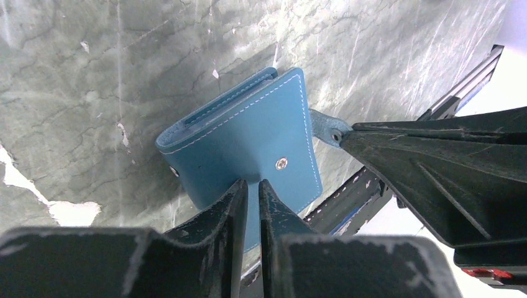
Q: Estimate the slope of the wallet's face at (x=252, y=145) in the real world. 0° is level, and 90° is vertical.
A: 4 deg.
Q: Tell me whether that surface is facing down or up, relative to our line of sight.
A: Down.
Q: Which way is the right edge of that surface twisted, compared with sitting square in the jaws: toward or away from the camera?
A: Away from the camera.
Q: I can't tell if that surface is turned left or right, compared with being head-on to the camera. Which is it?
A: Right.
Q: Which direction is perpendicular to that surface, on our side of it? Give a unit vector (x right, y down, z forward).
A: x=0.58, y=0.44, z=-0.68
